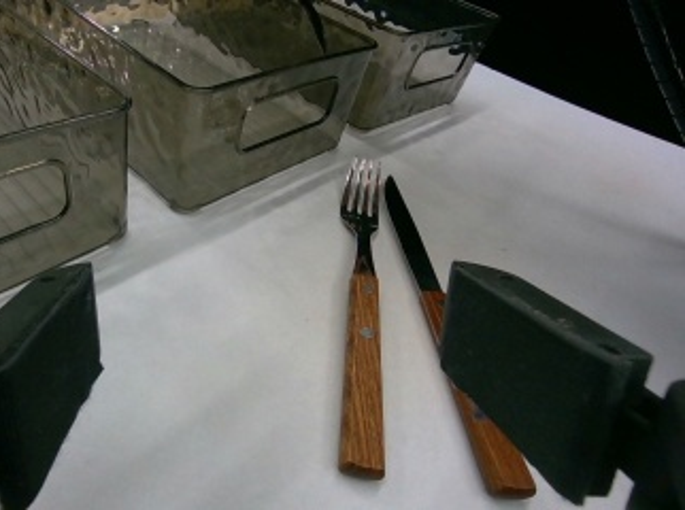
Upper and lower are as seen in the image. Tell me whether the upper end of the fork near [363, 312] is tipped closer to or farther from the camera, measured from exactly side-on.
Farther.

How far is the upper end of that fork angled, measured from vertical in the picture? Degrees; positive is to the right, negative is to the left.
0

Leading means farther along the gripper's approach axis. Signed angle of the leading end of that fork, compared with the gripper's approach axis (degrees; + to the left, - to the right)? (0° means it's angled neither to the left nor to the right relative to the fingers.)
-13

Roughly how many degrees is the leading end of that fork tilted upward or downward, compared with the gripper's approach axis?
23° up.

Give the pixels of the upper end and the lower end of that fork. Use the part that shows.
[362, 160] and [364, 476]

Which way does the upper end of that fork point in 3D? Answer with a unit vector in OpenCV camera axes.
(0.03, -0.64, 0.77)

